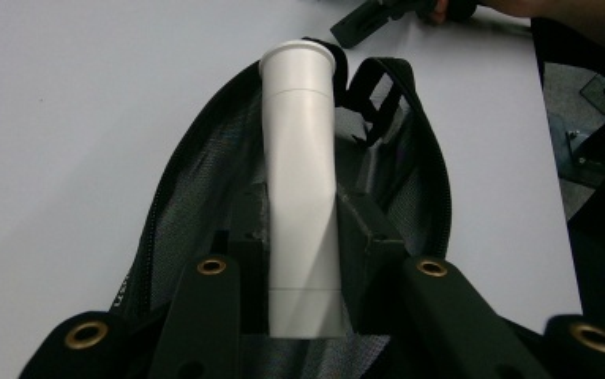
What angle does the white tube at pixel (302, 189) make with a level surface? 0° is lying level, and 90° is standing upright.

15 degrees

